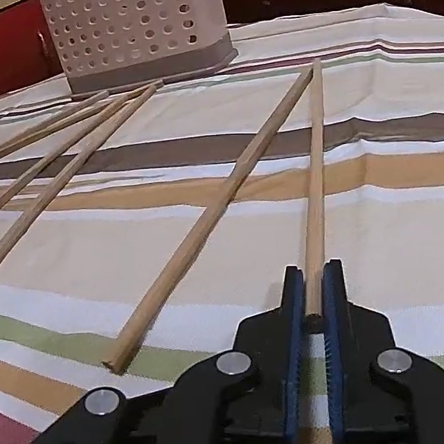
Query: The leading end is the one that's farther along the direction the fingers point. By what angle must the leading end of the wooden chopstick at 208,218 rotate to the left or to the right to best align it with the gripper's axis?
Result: turn it 16° left
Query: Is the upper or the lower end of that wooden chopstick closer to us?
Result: lower
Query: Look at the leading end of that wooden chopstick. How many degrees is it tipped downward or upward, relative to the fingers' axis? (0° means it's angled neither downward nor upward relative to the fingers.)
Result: 21° up
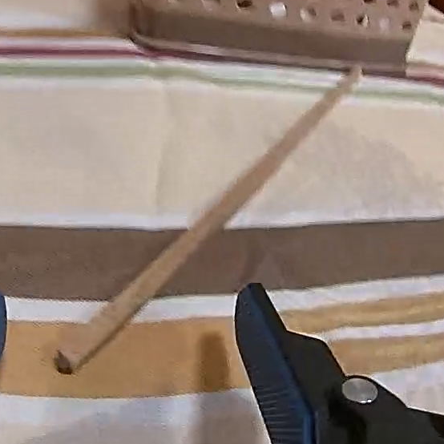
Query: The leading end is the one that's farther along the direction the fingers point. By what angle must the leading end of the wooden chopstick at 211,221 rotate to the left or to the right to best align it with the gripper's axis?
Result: turn it 44° left
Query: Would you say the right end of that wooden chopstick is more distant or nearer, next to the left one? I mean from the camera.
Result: more distant
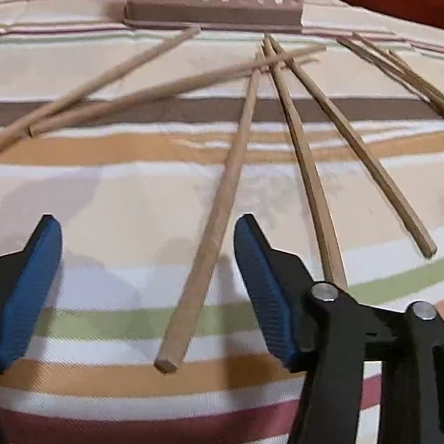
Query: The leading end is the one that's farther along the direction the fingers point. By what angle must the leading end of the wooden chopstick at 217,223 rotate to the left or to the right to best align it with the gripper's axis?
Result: turn it 23° left
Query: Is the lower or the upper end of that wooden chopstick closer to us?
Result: lower
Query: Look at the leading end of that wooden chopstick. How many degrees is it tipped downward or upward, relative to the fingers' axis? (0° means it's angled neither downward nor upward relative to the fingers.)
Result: 24° up
